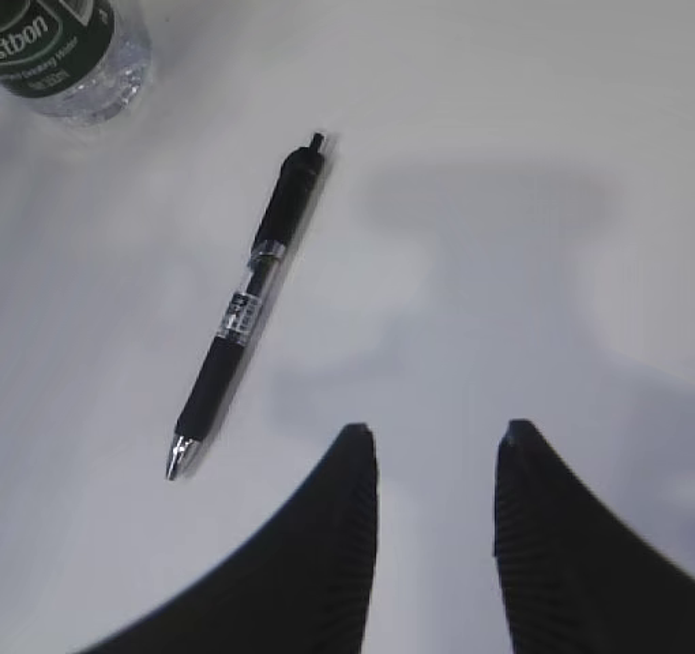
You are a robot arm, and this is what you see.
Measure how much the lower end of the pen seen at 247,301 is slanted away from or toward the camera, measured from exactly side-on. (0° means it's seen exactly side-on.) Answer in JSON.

{"direction": "toward", "degrees": 9}

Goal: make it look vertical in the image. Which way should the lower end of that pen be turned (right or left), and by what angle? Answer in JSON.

{"turn": "right", "degrees": 23}

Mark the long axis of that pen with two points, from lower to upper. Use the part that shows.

172,480 and 317,132

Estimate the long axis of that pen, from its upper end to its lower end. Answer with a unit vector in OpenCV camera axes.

x=-0.34, y=0.93, z=-0.17

